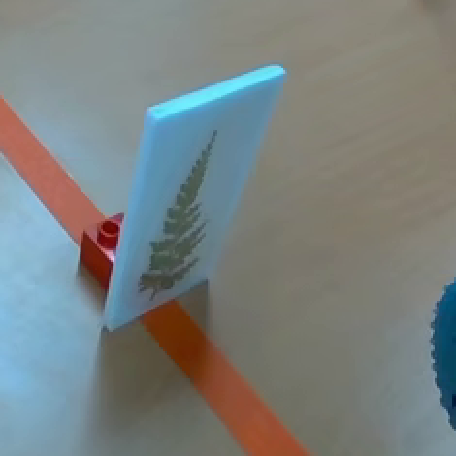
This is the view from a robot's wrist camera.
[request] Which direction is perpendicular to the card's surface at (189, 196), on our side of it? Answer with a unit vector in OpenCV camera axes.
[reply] [0.64, 0.66, -0.39]
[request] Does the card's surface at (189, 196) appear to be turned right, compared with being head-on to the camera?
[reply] yes
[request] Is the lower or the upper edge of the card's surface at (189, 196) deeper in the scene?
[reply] lower
